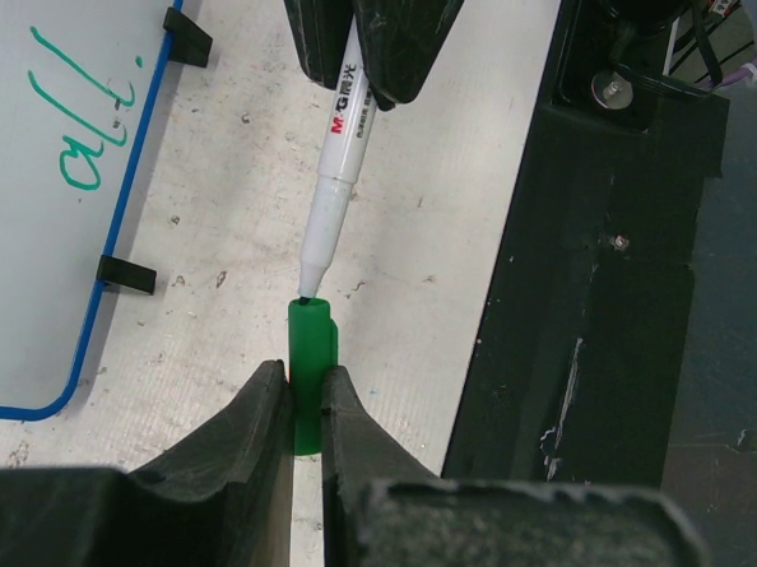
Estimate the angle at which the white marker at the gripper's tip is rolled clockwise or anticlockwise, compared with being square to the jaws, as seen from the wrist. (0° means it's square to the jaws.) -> clockwise by 15°
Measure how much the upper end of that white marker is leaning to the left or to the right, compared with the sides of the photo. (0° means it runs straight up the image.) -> right by 13°
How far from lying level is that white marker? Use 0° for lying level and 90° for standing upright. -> 30°
